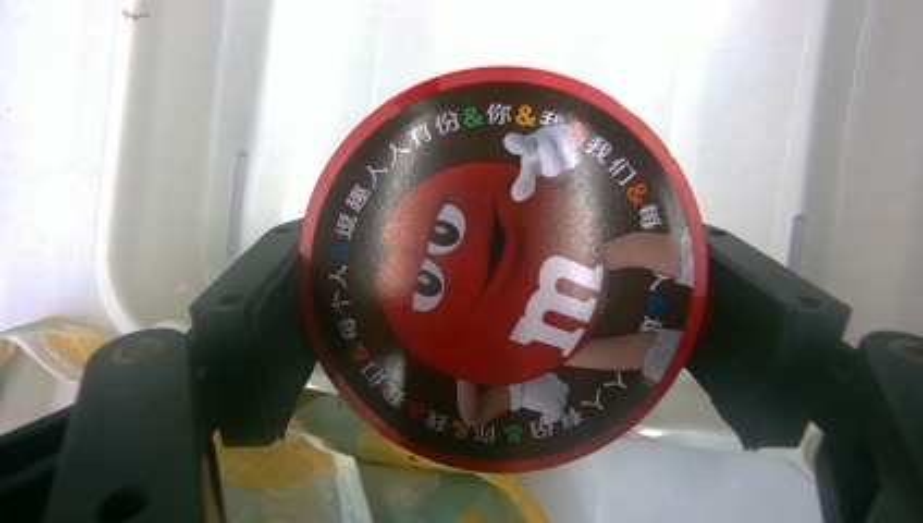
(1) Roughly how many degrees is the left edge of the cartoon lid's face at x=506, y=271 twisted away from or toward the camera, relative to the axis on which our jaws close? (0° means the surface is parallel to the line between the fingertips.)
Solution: away by 5°
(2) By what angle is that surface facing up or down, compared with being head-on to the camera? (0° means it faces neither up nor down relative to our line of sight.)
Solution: down by 11°
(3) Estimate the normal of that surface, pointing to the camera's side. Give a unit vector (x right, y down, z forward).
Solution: x=-0.09, y=0.17, z=-0.98
